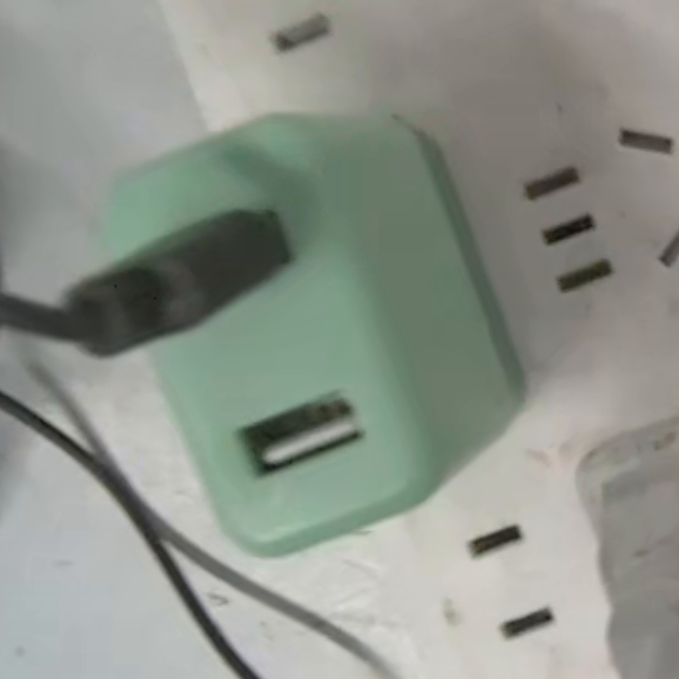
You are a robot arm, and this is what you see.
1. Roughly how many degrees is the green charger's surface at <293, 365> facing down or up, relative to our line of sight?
down by 8°
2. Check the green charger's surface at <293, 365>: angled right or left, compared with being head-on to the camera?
left
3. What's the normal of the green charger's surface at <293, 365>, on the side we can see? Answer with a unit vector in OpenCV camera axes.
(-0.29, 0.12, -0.95)
